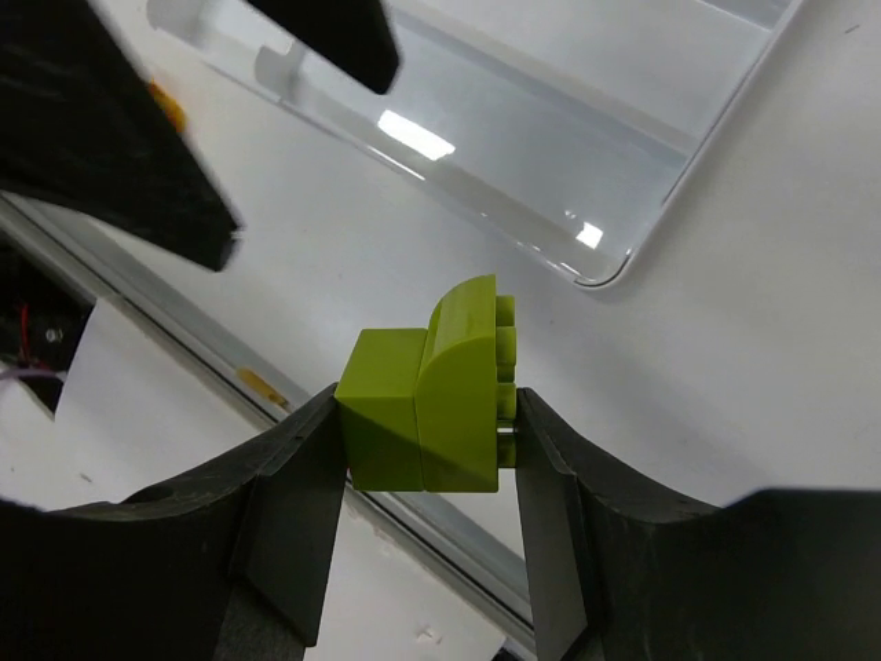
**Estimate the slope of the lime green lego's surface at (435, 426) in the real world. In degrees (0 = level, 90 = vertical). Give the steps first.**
Normal (right, down, forward): x=-0.10, y=0.49, z=-0.87
Up: x=-0.35, y=0.07, z=-0.93
Result: 29 degrees.

